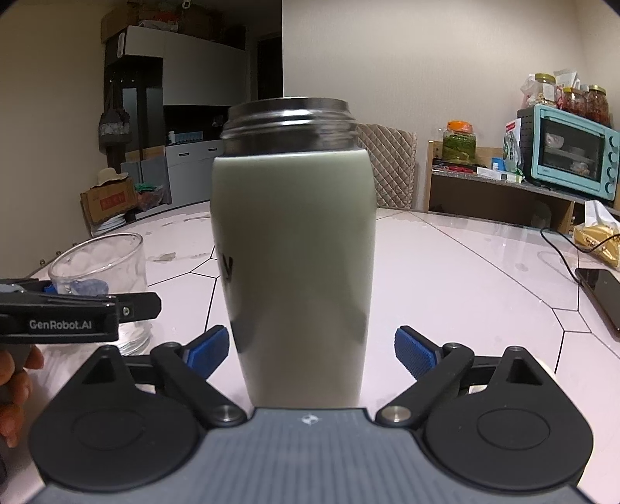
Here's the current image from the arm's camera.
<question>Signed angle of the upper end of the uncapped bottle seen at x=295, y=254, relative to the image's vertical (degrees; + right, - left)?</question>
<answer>-4</answer>
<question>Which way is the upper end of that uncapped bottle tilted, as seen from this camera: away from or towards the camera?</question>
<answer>towards</answer>
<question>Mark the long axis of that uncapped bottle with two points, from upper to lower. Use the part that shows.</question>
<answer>x=286, y=97 and x=306, y=411</answer>
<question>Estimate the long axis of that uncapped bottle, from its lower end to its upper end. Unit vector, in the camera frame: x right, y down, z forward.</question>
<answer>[-0.05, -0.97, -0.26]</answer>
